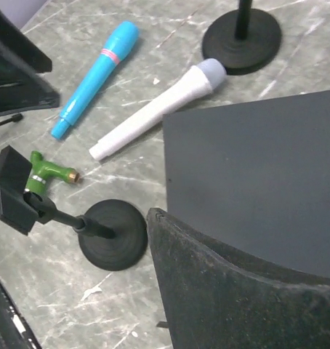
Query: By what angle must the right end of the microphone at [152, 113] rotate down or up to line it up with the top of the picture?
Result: turn it 36 degrees down
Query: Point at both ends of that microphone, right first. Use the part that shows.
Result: [221, 64] and [92, 157]
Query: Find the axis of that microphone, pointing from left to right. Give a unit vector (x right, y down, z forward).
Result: (0.83, -0.55, -0.10)
